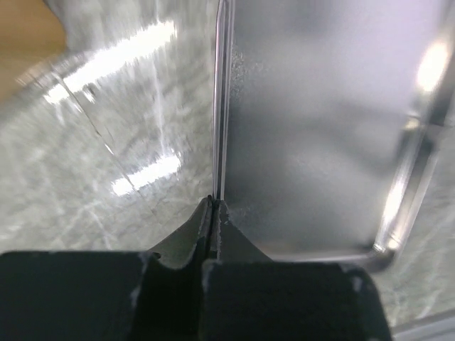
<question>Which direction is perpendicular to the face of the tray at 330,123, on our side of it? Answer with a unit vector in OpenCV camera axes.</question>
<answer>x=0.06, y=0.40, z=-0.91</answer>
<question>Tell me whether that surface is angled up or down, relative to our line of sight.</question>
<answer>down</answer>
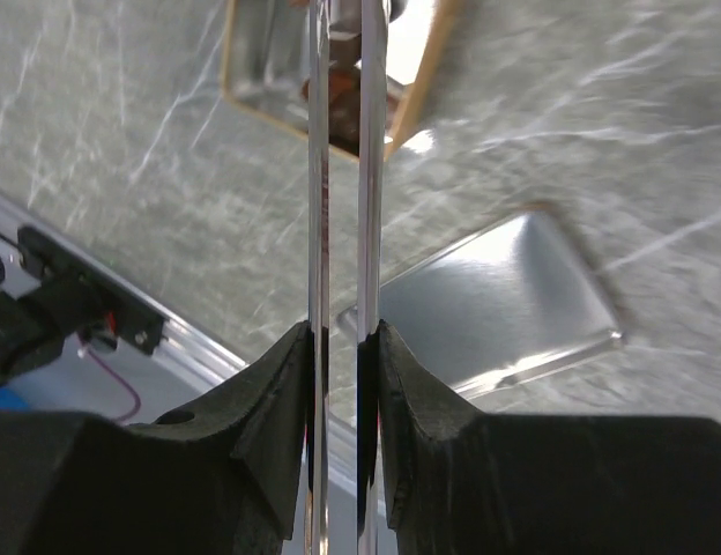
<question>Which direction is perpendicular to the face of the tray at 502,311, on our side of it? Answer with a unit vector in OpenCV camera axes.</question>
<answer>x=-0.37, y=0.48, z=-0.80</answer>
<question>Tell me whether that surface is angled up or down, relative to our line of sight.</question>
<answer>down</answer>
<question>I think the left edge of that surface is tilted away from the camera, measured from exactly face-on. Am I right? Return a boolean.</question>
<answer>true</answer>
